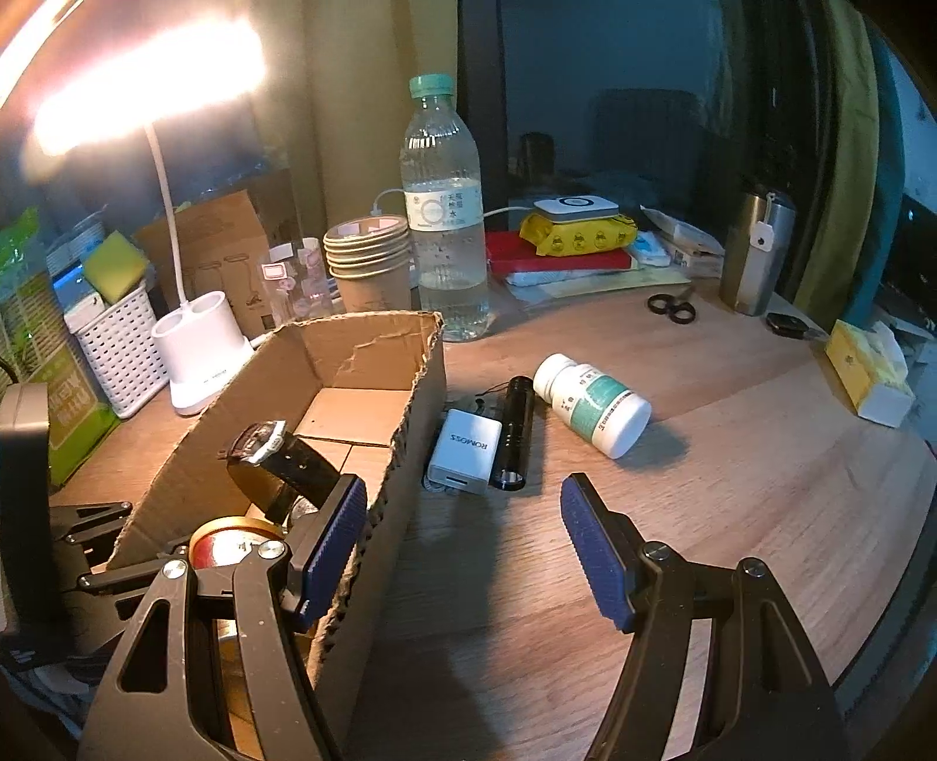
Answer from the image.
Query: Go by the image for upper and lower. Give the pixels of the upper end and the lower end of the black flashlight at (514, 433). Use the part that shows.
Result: (521, 375) and (506, 491)
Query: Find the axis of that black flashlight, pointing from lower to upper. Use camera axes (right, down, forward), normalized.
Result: x=0.18, y=-0.65, z=0.74
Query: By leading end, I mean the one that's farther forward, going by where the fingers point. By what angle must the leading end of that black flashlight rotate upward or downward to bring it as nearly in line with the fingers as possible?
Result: Turn it downward by 27°.
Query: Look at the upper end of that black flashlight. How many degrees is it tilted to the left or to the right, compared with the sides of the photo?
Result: To the right by 7°.
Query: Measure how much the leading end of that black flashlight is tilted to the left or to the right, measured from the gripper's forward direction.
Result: To the right by 12°.
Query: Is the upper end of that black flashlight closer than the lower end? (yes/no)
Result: No.
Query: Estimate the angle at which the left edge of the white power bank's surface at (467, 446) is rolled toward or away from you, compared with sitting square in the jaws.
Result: Toward me by 6°.
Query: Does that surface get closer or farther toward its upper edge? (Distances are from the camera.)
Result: Farther.
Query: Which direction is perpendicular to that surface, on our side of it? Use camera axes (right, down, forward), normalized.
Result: x=0.12, y=-0.62, z=-0.77
